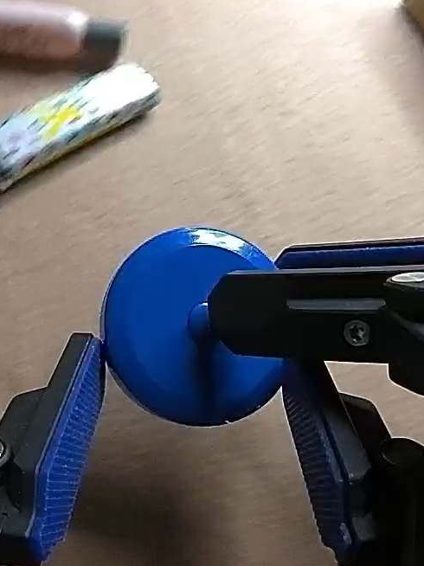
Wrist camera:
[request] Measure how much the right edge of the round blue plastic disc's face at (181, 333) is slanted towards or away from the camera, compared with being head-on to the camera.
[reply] Away from the camera by 6 degrees.
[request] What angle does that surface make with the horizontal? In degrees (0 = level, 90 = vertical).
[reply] 13 degrees.
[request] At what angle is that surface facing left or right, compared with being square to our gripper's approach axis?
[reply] Right by 8 degrees.
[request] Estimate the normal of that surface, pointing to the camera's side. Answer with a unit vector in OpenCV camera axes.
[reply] (0.15, -0.20, -0.97)
